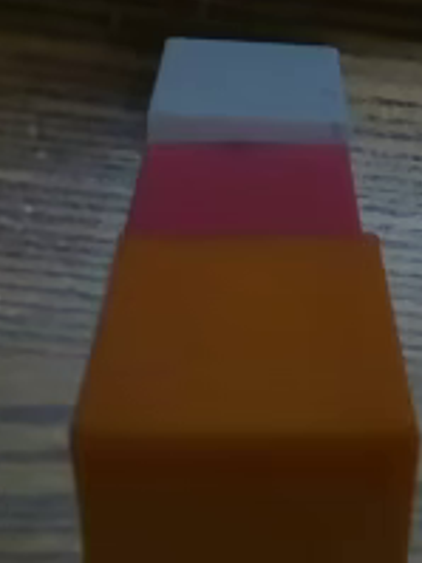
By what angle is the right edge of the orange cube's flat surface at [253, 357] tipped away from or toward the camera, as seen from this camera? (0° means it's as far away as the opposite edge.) 2 degrees away
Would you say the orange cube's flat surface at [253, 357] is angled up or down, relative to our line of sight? up
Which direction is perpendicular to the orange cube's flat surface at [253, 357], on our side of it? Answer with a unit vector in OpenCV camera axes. [0.00, -0.80, -0.61]
